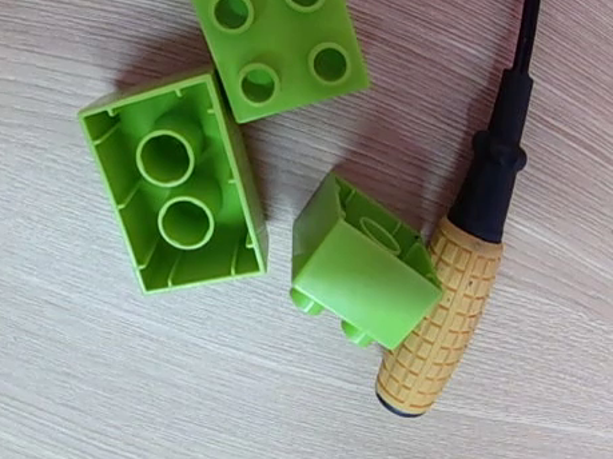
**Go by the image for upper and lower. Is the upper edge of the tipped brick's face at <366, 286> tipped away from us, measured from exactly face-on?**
No.

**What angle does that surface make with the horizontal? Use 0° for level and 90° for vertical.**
1°.

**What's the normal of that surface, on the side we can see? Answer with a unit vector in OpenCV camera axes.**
(0.01, 0.40, -0.92)

